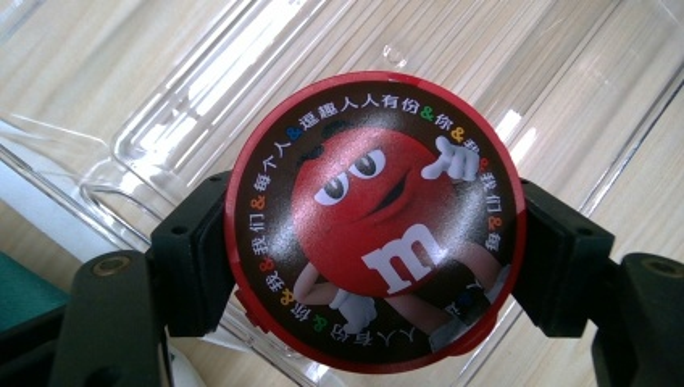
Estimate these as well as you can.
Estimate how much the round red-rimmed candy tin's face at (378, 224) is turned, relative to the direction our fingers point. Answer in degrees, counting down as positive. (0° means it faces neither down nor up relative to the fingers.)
-18
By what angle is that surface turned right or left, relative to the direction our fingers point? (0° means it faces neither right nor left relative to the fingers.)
left by 1 degree
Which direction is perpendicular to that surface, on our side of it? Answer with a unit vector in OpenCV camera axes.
[-0.02, 0.00, -1.00]
